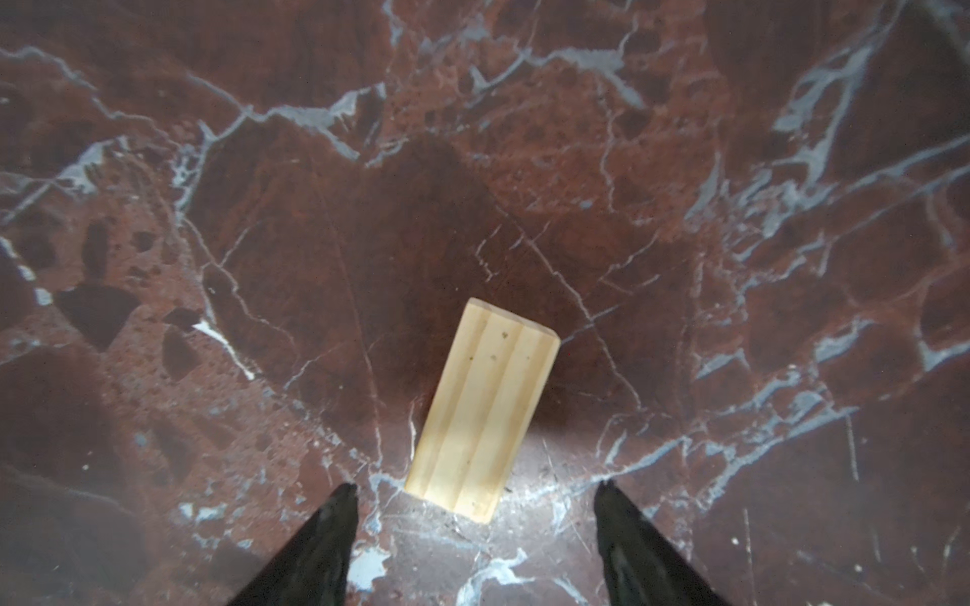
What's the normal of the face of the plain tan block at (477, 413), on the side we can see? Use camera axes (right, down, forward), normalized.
(-0.04, 0.13, -0.99)
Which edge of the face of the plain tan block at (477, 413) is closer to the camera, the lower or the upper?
The upper edge.
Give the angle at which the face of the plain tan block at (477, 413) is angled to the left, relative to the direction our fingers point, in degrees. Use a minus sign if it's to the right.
5
